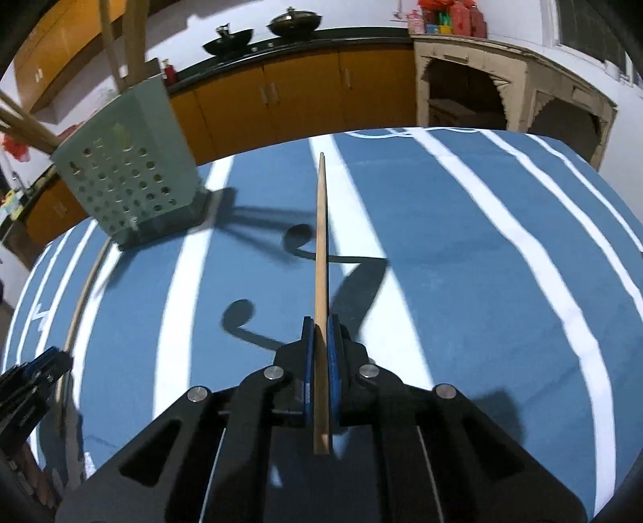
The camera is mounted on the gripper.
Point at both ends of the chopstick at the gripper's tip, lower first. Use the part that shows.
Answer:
<321, 454> and <321, 153>
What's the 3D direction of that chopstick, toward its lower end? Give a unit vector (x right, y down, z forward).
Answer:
(0.00, 0.74, -0.67)
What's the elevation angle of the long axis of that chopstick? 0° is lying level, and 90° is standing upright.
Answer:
3°.
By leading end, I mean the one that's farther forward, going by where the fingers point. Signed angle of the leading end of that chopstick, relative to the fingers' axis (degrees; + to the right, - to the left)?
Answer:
0
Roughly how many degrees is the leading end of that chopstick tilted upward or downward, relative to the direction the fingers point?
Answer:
33° up.
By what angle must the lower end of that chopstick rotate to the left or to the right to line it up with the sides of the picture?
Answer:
0°.
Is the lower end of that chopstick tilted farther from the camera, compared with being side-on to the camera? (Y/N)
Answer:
N
